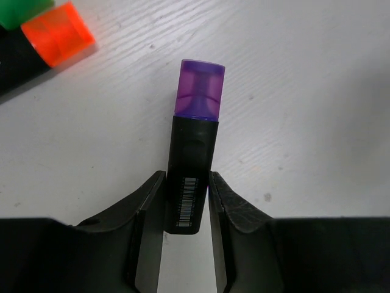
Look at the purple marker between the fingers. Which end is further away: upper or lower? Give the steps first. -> Ends: lower x=179, y=235; upper x=202, y=62
Axis, upper to lower (right, down, forward): x=-0.13, y=0.98, z=0.16
Result: lower
